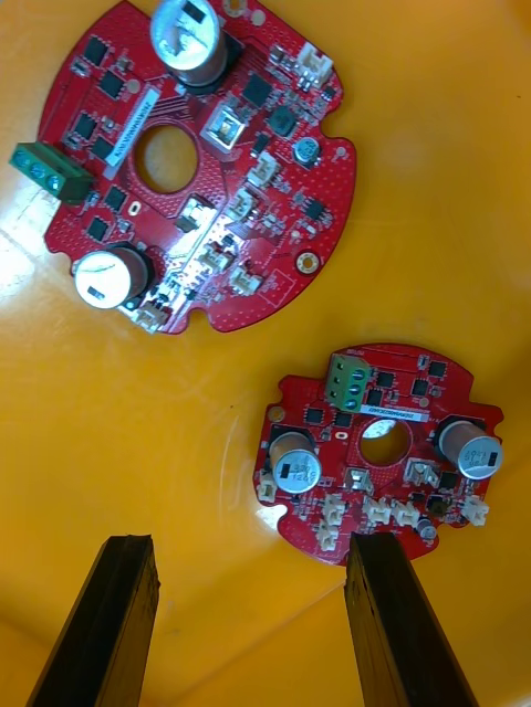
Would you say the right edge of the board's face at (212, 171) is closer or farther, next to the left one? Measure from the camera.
closer
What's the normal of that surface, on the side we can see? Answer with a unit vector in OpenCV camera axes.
(-0.08, 0.29, -0.95)
